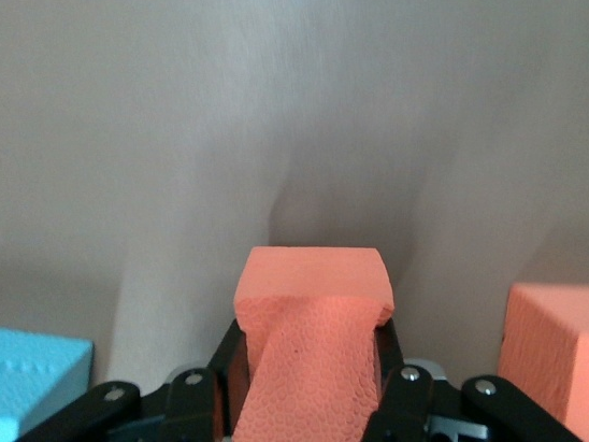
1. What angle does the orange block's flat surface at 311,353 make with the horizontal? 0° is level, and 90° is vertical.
19°
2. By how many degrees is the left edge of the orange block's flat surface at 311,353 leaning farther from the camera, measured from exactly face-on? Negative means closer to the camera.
3
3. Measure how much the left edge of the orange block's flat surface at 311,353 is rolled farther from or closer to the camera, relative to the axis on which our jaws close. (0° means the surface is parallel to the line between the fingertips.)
0°
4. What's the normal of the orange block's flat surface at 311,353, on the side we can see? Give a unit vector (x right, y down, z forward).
(-0.10, -0.09, -0.99)
